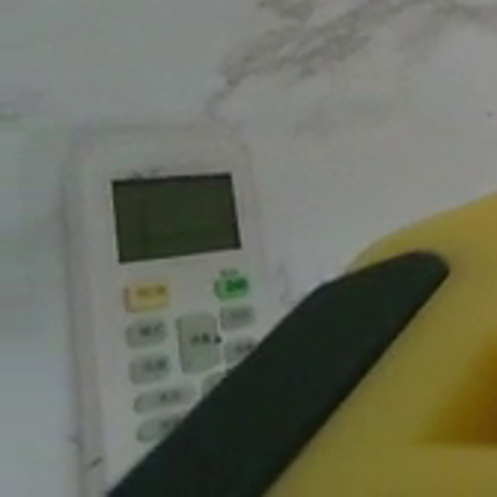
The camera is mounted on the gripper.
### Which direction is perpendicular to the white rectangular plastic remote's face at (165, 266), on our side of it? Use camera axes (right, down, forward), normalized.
x=0.46, y=-0.37, z=-0.81

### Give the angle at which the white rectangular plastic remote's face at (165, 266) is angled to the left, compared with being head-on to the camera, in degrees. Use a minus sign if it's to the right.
-27

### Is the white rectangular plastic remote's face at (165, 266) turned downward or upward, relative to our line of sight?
Up

